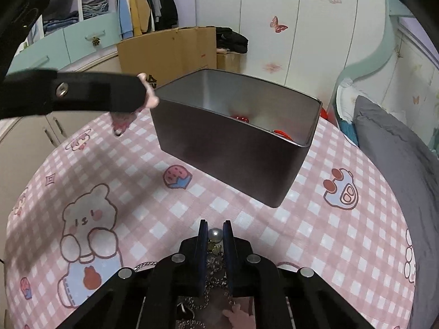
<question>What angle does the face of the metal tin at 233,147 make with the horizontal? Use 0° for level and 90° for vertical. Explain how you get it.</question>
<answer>Normal (right, down, forward): x=-0.54, y=0.60, z=-0.58
Up: x=0.01, y=-0.68, z=-0.73
Result: 90°</answer>
